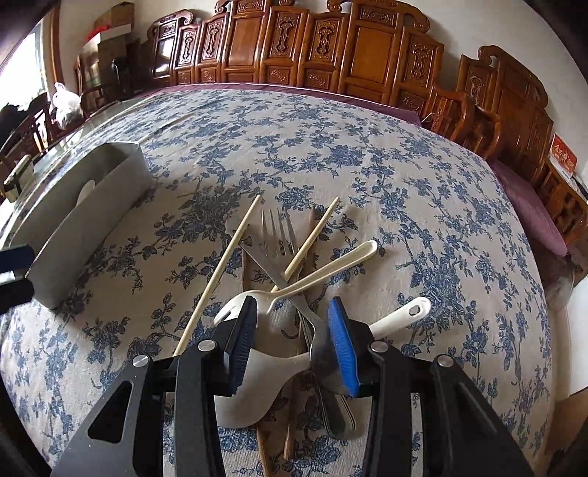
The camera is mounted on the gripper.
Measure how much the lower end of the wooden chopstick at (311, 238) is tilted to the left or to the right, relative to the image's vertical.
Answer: Left by 34°.
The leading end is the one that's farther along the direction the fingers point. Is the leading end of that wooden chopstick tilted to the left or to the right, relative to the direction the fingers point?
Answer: Right.
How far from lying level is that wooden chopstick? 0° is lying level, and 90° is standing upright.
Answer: 0°.
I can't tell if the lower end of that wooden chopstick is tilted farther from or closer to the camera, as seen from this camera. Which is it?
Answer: Closer.
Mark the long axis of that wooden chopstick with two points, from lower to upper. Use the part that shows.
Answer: (284, 279) and (338, 197)
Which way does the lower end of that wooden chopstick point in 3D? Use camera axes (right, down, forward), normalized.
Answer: [-0.48, 0.66, -0.58]
